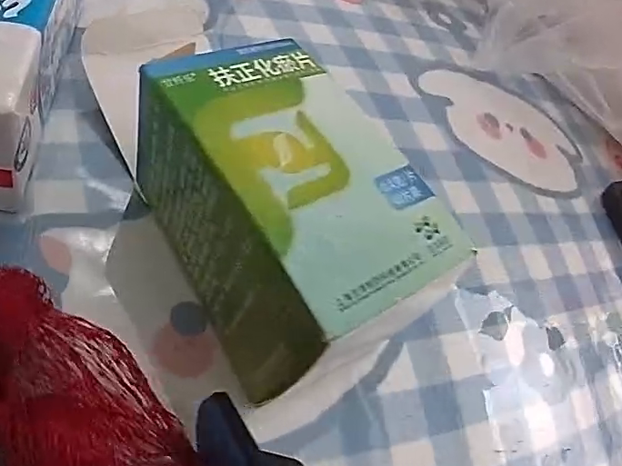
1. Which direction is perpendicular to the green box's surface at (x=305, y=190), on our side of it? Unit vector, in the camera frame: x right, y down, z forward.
(0.37, -0.54, -0.76)
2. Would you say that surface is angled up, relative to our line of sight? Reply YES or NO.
YES
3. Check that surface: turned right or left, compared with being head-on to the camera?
right
